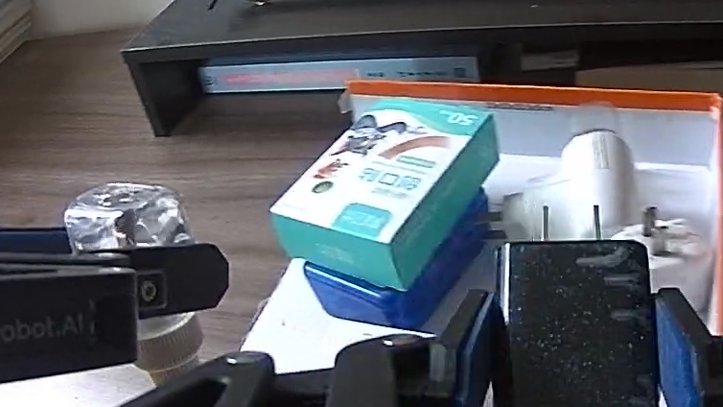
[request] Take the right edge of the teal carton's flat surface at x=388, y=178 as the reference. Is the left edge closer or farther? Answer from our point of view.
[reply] farther
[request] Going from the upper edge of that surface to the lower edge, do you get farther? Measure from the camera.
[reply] no
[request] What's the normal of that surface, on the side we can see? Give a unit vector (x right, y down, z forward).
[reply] [-0.26, -0.75, -0.61]
